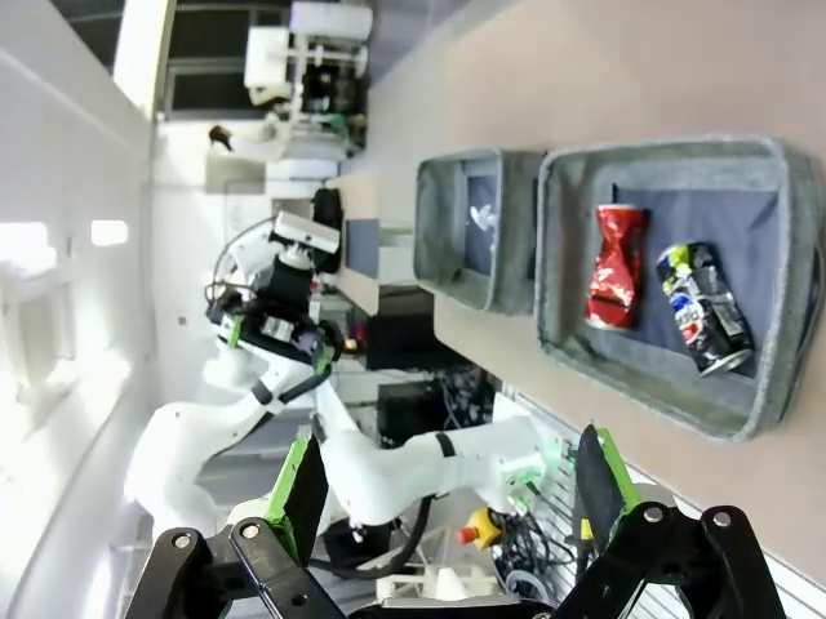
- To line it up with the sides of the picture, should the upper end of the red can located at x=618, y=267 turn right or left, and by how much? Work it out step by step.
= Ends: upper x=623, y=204; lower x=611, y=329
Result: turn it 6 degrees left
